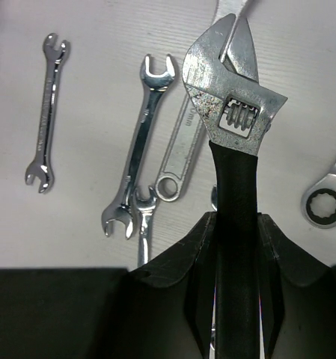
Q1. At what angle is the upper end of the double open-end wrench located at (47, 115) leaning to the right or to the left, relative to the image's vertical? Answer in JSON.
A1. {"direction": "right", "degrees": 8}

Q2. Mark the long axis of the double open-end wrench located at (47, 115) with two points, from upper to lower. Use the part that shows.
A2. (58, 34) and (37, 192)

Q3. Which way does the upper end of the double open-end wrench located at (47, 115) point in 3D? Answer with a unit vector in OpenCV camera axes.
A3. (0.19, -0.96, -0.20)

